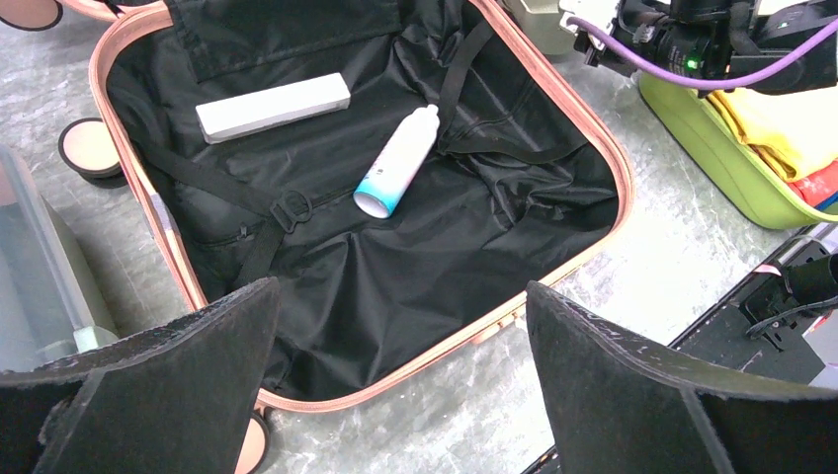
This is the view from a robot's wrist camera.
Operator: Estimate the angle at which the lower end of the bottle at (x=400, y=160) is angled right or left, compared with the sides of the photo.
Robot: 31 degrees left.
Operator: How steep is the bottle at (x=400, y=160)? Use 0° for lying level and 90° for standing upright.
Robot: 1 degree.
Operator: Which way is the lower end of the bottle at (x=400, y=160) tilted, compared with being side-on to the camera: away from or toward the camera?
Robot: Toward.
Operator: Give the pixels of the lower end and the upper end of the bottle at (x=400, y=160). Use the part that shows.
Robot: (x=367, y=213) and (x=433, y=104)
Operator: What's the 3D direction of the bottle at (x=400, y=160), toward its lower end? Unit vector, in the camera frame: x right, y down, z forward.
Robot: (-0.39, 0.78, -0.49)
